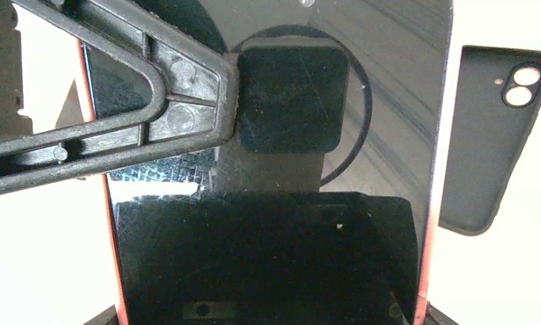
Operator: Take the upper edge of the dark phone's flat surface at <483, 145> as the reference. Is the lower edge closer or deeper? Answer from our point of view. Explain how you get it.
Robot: Normal (right, down, forward): (-0.37, -0.38, -0.85)
Result: Closer.
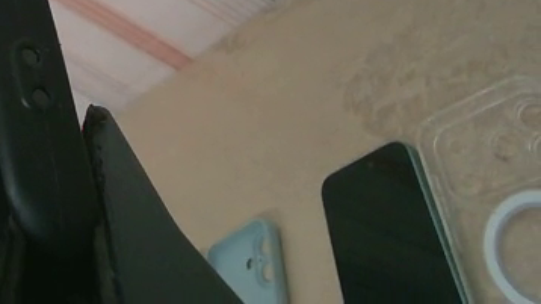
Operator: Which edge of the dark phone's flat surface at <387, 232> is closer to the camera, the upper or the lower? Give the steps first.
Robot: Normal (right, down, forward): (-0.73, -0.34, -0.59)
Result: Lower.
